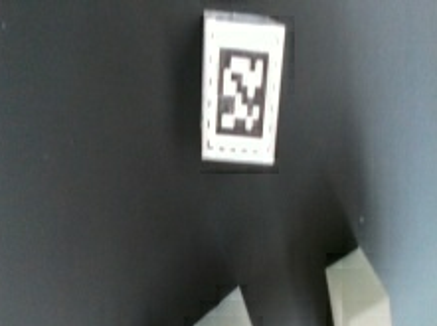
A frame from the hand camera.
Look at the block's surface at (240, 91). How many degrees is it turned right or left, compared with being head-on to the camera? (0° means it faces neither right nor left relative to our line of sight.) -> 8 deg right
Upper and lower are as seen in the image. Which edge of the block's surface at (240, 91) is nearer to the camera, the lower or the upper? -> upper
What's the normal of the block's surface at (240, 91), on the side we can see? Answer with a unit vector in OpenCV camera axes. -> (0.07, 0.29, -0.95)
